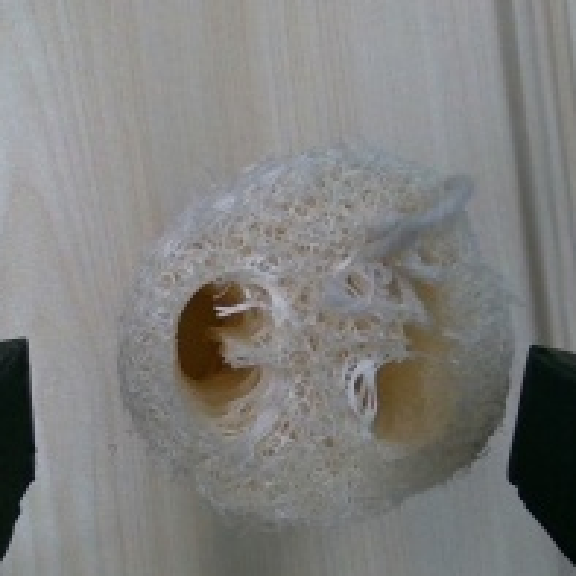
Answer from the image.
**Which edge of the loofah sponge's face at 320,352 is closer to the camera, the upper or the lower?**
upper

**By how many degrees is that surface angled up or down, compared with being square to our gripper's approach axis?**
up by 5°

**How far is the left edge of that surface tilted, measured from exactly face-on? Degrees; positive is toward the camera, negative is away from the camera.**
7

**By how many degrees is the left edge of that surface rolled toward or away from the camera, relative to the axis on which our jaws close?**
away by 3°

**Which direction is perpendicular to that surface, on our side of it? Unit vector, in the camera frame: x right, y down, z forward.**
[0.06, 0.16, -0.99]

